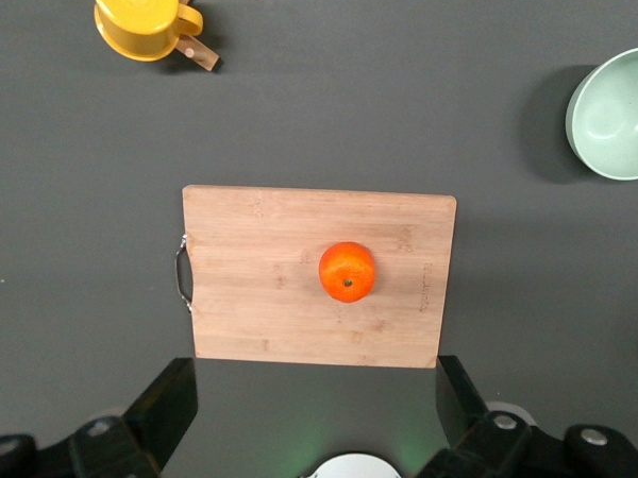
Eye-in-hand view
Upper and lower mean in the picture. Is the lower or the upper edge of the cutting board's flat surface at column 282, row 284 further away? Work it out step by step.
Normal (right, down, forward): x=-0.07, y=0.31, z=-0.95
Result: The lower edge.
